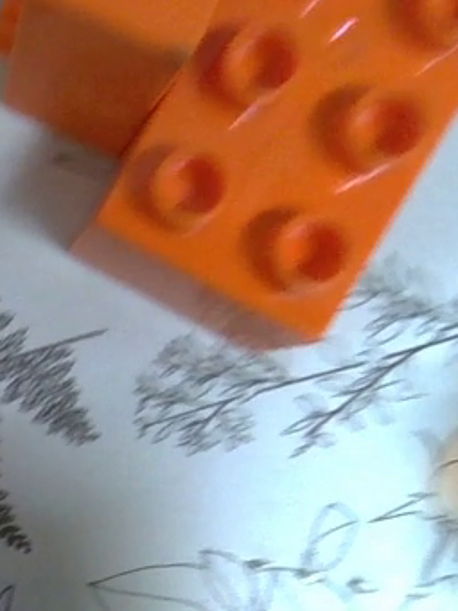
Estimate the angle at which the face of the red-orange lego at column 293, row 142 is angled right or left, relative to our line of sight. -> 26 degrees right.
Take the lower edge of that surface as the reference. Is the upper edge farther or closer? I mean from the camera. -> Farther.
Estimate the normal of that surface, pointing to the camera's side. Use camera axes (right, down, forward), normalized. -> x=0.38, y=-0.07, z=-0.92
